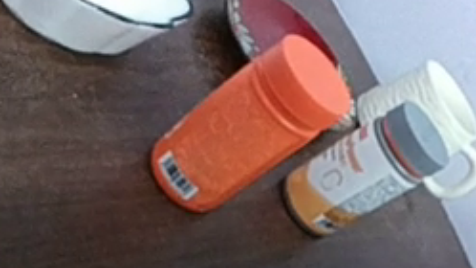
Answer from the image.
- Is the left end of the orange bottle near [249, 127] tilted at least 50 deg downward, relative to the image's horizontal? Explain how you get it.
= Ends: left [167, 193]; right [335, 65]
Result: Nope
